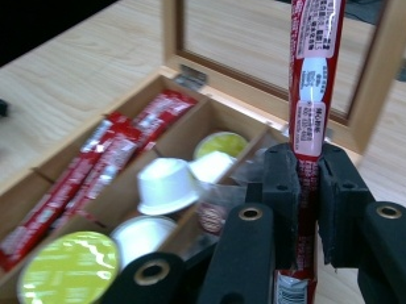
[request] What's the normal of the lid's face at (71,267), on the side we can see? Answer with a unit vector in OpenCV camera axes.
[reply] x=-0.02, y=-0.63, z=-0.77
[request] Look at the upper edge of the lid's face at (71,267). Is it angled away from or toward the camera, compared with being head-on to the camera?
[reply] Away from the camera
